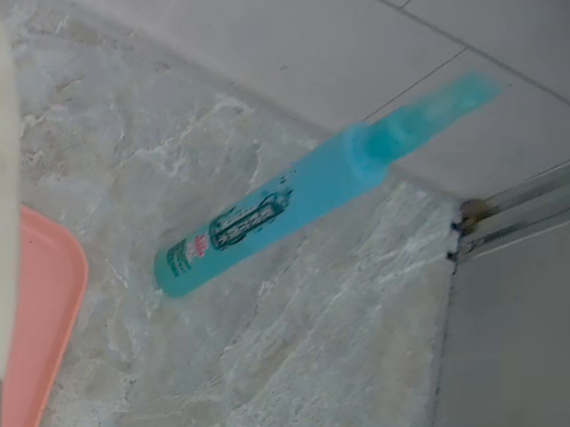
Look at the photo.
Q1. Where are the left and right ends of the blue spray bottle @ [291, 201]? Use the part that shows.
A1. [158, 285] and [490, 76]

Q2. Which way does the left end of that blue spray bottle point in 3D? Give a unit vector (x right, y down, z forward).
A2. (-0.72, 0.47, 0.51)

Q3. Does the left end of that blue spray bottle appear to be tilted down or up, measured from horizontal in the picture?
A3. down

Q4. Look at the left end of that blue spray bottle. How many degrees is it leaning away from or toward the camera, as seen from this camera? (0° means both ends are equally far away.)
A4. away by 31°

